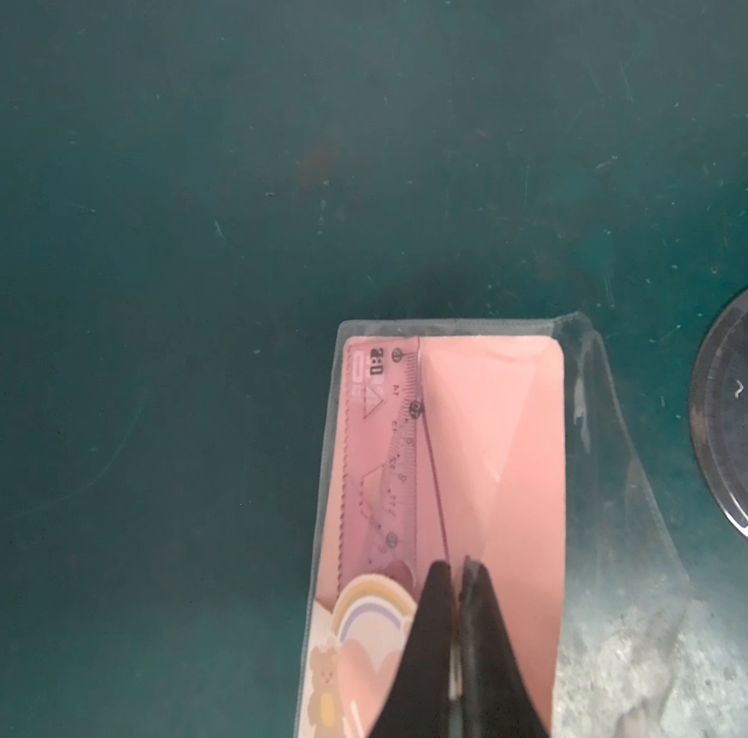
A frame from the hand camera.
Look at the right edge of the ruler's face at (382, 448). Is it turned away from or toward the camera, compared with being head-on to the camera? Toward
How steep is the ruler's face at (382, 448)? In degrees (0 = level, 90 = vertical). 10 degrees
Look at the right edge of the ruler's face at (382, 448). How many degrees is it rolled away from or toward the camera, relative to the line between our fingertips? 10 degrees toward
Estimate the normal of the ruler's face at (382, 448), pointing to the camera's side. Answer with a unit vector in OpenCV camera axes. x=-0.36, y=-0.18, z=-0.91
